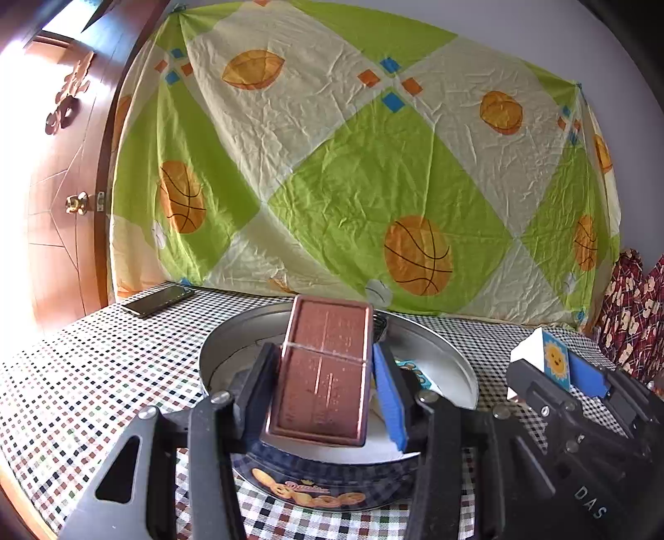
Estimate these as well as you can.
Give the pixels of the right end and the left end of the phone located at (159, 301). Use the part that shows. (193, 287) and (125, 315)
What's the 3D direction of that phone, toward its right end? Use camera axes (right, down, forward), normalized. (0.27, -0.19, 0.94)
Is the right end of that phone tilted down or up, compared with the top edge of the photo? Up.
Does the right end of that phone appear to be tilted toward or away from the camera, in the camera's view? Away from the camera.
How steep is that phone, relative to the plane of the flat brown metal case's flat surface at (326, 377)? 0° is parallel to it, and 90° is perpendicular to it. 33°.
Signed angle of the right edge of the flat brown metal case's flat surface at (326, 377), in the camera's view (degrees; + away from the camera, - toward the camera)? 5
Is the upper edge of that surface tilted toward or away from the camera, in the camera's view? Away from the camera.
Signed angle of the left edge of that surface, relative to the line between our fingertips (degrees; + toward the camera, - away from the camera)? 4
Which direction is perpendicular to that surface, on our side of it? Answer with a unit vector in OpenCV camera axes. (0.11, -0.66, -0.75)
